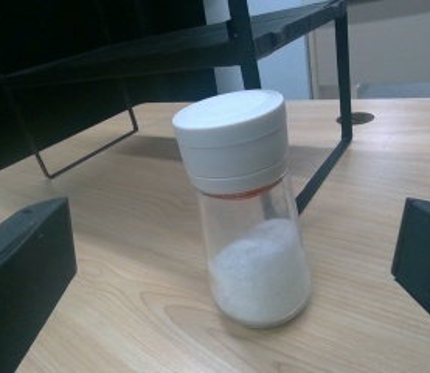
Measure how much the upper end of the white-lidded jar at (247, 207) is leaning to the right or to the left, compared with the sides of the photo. 9 degrees to the left.
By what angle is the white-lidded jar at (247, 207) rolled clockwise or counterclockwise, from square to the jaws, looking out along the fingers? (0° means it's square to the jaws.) 12 degrees counterclockwise.
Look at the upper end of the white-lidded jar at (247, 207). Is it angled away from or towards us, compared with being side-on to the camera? Towards us.
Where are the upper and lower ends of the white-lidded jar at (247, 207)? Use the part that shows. (229, 93) and (265, 327)
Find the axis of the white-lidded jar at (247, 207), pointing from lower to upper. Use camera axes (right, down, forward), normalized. (-0.17, -0.86, -0.47)
